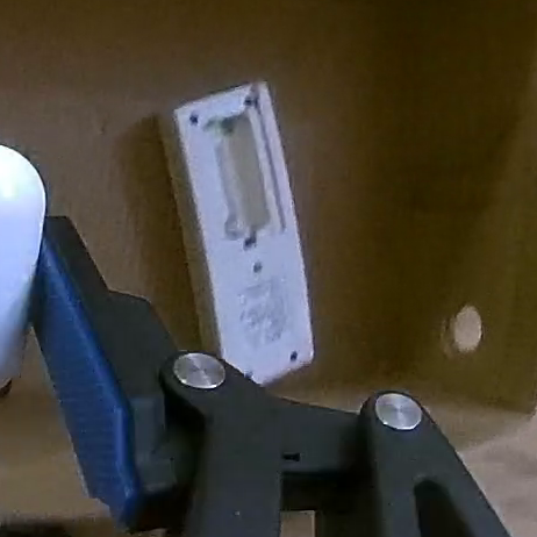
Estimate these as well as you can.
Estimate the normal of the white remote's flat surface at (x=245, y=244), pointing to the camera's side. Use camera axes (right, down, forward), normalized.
[0.54, 0.10, -0.84]
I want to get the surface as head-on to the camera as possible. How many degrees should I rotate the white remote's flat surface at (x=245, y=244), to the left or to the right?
turn it 31 degrees to the left
